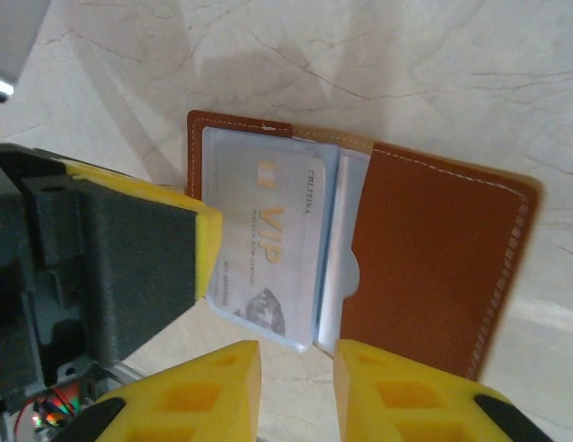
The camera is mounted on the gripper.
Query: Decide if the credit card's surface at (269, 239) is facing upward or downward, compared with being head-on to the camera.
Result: down
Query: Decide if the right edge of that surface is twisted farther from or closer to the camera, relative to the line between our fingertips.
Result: closer
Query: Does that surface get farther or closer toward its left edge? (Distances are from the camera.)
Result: farther
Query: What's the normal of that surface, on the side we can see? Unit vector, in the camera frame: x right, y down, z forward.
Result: [-0.53, 0.23, -0.82]
